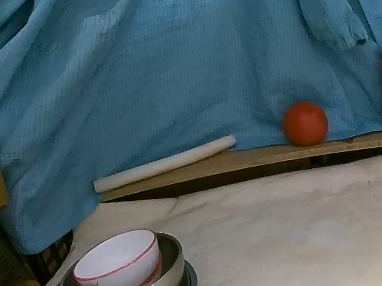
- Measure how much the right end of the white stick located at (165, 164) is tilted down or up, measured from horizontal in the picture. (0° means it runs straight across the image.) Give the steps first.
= Ends: right (236, 142); left (94, 189)
Result: 19° up.
